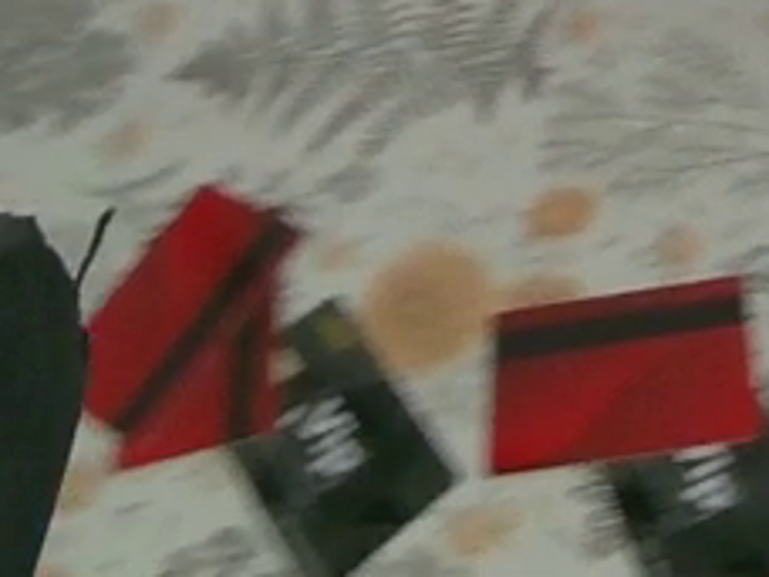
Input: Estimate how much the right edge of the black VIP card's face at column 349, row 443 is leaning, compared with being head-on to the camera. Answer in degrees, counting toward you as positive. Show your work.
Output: Normal (right, down, forward): x=-0.33, y=-0.48, z=-0.81
Result: 22
